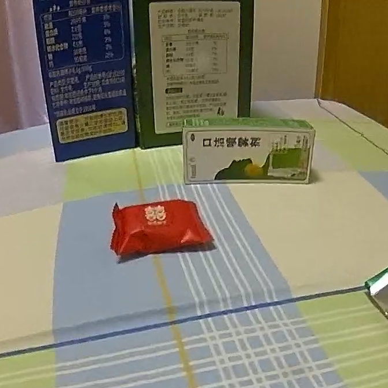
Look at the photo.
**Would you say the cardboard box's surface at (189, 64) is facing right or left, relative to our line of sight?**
Right

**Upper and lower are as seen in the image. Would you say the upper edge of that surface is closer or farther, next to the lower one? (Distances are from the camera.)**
Closer

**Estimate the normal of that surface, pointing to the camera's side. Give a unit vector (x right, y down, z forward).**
x=0.26, y=0.42, z=-0.87

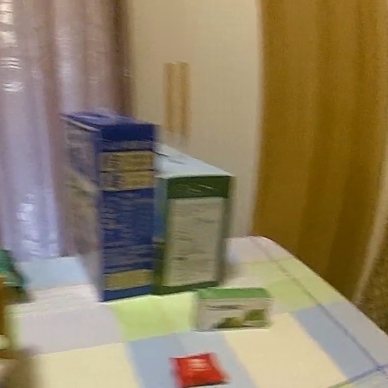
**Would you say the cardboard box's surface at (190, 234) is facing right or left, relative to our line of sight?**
Right

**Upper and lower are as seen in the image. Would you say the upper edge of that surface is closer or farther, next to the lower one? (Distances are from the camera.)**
Closer

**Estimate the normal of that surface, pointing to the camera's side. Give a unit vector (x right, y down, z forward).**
x=0.45, y=0.28, z=-0.85

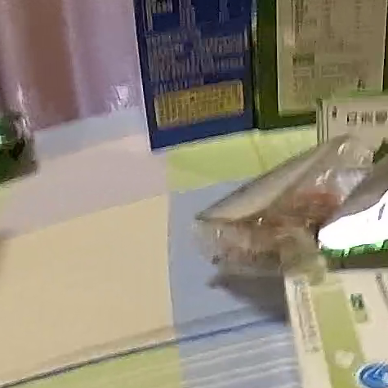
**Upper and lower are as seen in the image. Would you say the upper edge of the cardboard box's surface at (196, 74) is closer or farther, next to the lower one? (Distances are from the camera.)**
Closer

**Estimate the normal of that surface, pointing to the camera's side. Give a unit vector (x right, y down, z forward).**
x=0.16, y=0.37, z=-0.92

